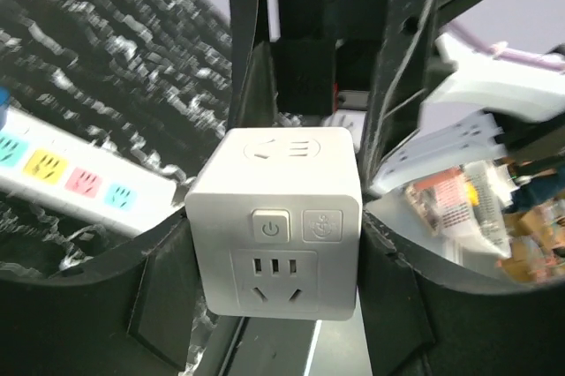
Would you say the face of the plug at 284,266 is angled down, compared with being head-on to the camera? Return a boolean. True
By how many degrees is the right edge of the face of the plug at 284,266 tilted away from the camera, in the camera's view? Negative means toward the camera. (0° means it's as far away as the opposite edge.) -7
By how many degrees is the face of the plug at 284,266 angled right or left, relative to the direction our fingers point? Left by 6°
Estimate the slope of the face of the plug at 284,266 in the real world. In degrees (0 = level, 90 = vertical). 68°
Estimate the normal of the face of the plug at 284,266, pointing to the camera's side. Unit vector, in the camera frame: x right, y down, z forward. x=-0.10, y=0.47, z=-0.88
